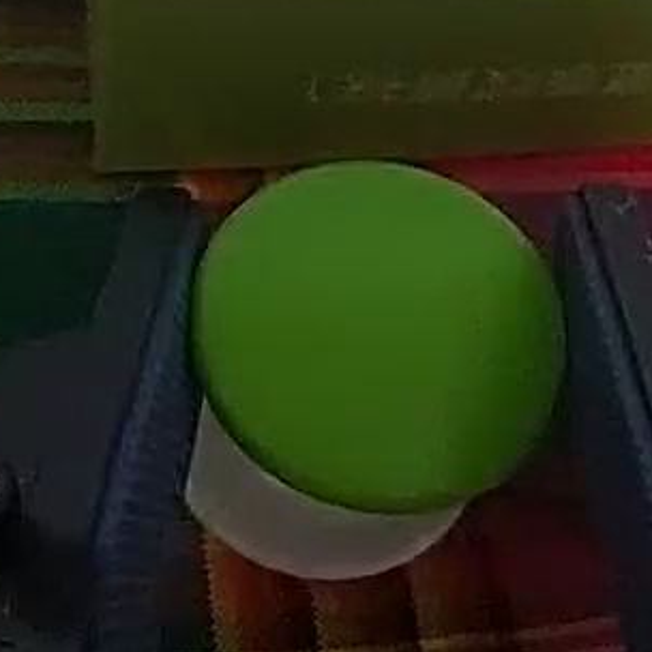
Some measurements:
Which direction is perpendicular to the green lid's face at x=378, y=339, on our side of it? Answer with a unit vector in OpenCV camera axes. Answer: x=0.18, y=-0.32, z=-0.93
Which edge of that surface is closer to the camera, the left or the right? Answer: the left edge
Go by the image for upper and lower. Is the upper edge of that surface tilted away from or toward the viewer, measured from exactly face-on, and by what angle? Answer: 18° away from the viewer
